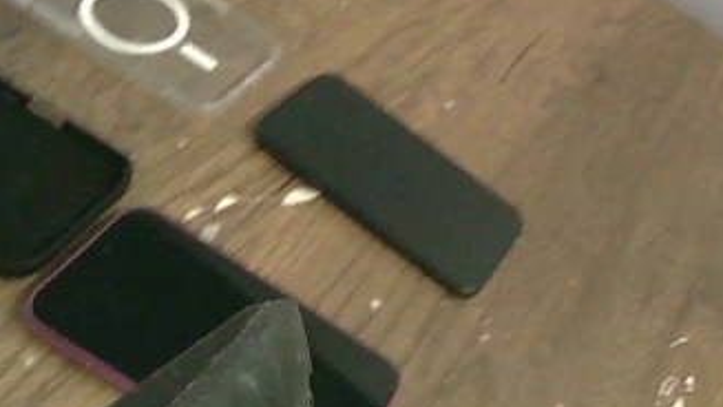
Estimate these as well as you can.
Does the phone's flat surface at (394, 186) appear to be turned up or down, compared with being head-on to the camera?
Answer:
up
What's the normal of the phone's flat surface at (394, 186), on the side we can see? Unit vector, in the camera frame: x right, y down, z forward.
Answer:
x=0.30, y=-0.56, z=-0.77
